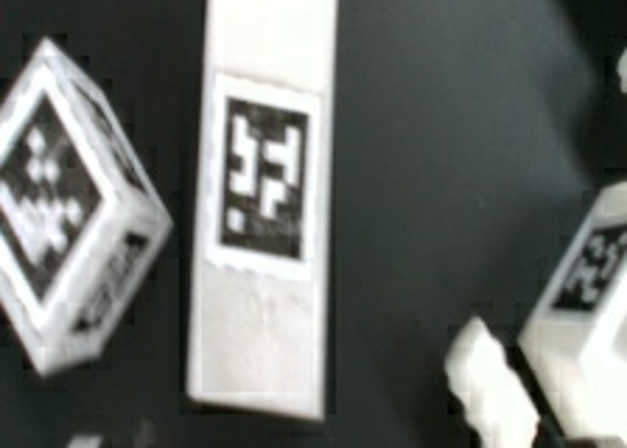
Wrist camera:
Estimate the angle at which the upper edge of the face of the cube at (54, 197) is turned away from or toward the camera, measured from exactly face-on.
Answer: Away by 6°.
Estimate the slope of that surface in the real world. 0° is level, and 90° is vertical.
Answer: 0°.
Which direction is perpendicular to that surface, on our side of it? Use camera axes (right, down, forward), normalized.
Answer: [0.04, -0.07, -1.00]
